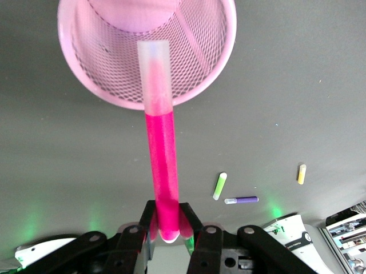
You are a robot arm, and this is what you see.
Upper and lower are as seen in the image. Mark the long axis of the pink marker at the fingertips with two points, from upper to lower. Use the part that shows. (152,40) and (171,242)
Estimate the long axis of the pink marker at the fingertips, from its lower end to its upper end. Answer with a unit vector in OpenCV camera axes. x=-0.04, y=-0.92, z=-0.40
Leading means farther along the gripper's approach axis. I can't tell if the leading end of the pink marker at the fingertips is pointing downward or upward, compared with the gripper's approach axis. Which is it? Downward
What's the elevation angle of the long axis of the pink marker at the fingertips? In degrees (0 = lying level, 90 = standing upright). 29°
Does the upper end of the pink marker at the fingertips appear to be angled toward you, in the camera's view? Yes
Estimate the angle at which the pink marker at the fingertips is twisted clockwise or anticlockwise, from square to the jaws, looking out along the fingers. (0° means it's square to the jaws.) Anticlockwise by 1°
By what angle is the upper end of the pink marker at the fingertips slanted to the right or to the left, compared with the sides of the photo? To the left by 5°
